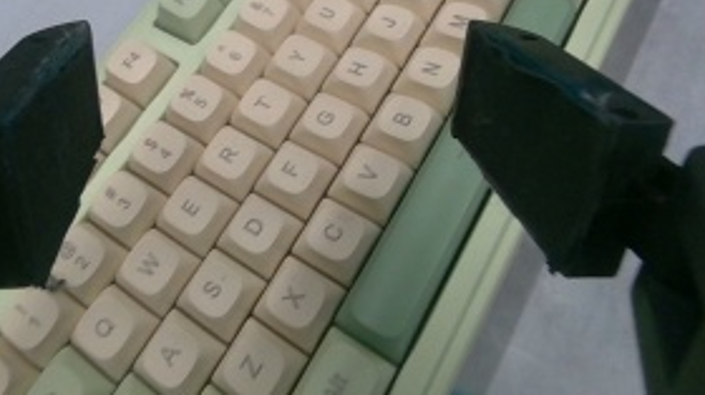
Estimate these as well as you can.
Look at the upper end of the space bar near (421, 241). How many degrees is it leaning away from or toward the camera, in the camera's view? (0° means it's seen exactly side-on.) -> 15° away
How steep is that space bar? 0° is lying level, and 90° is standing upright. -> 1°
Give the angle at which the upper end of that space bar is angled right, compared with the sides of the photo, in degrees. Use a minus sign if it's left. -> 28
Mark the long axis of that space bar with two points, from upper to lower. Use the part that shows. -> (474, 140) and (365, 345)
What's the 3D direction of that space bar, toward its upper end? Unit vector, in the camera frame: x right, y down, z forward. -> x=0.50, y=-0.83, z=0.26
